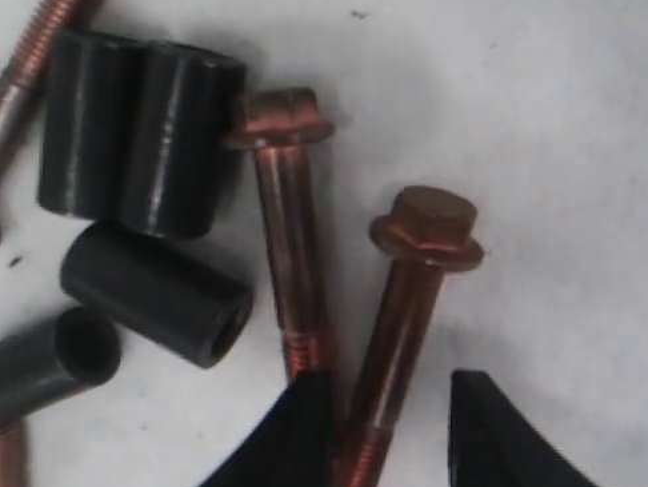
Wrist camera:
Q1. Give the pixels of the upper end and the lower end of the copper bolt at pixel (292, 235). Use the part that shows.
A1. (271, 91) and (312, 376)

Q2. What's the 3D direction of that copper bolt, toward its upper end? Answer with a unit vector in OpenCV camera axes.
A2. (-0.12, -0.95, -0.28)

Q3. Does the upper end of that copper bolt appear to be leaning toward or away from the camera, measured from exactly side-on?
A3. Toward

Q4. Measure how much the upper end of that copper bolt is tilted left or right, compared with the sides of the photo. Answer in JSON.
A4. {"direction": "left", "degrees": 8}

